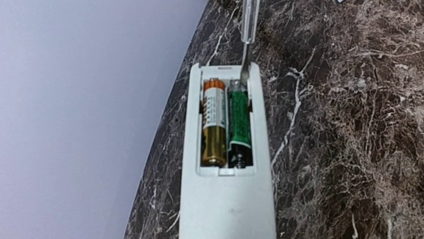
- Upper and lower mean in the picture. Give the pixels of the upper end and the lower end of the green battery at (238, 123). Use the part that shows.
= (237, 79) and (239, 167)
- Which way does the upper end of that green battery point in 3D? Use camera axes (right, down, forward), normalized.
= x=0.03, y=-0.83, z=0.55
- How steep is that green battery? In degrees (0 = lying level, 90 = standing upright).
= 1°
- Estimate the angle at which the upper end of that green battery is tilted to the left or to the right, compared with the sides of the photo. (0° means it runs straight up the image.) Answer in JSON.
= {"direction": "left", "degrees": 2}
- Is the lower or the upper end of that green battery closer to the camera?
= Lower
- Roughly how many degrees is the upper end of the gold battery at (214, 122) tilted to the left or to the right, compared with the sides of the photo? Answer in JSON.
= {"direction": "none", "degrees": 0}
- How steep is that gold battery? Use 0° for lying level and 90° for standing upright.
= 3°
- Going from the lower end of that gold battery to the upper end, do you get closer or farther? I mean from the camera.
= Farther
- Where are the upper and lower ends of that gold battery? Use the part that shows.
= (214, 79) and (214, 166)
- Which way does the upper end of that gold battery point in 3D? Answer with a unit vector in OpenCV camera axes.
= x=0.00, y=-0.84, z=0.55
